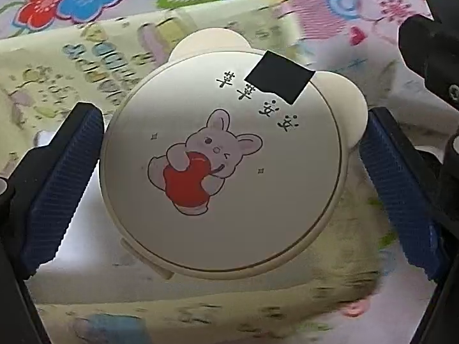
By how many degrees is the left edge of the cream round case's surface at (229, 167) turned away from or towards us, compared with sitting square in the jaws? away by 9°
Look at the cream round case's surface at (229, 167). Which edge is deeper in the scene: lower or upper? upper
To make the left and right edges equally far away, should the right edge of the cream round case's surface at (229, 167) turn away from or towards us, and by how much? turn it away from us by 8°
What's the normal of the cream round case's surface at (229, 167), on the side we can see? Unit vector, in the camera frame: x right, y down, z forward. [-0.14, -0.29, -0.95]
